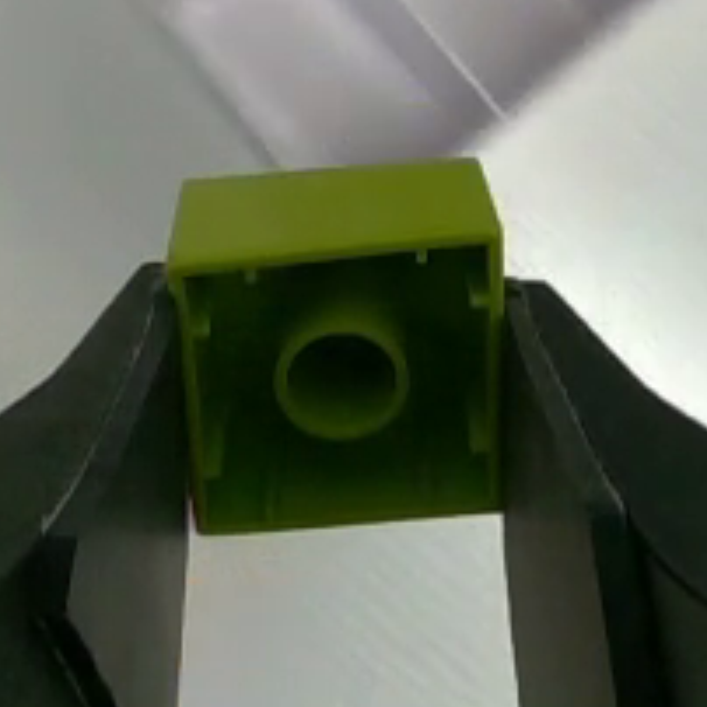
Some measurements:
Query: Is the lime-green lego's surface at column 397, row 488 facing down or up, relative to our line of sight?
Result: Down
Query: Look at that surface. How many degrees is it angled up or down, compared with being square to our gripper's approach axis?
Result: Up by 36°
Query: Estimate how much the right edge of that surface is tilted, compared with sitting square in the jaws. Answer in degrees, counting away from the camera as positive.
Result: 3
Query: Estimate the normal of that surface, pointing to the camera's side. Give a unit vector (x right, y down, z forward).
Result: x=0.05, y=0.40, z=-0.91
